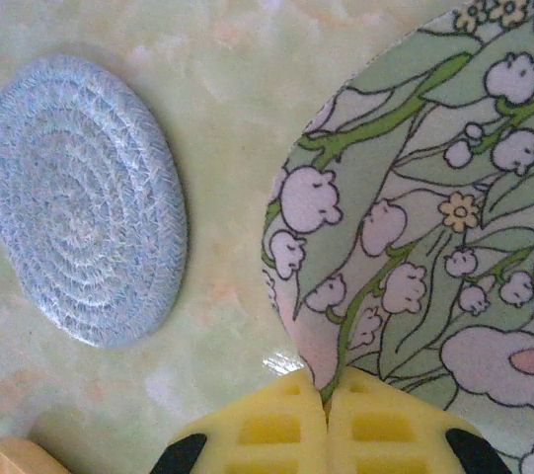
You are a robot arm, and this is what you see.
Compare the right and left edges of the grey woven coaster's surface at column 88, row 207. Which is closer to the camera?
the right edge
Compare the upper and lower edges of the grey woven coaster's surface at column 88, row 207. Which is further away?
the lower edge
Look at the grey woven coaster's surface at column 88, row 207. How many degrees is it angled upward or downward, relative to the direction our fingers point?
14 degrees upward
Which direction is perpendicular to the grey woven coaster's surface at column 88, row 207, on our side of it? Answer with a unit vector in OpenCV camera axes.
[-0.55, 0.18, -0.81]
